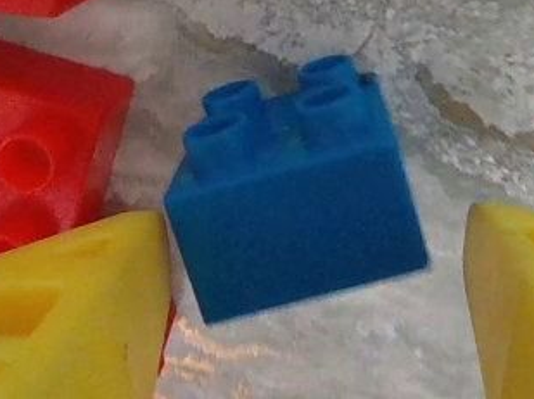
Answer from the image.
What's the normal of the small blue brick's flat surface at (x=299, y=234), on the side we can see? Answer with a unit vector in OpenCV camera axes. x=-0.06, y=0.43, z=-0.90
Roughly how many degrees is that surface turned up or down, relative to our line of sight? down by 28°
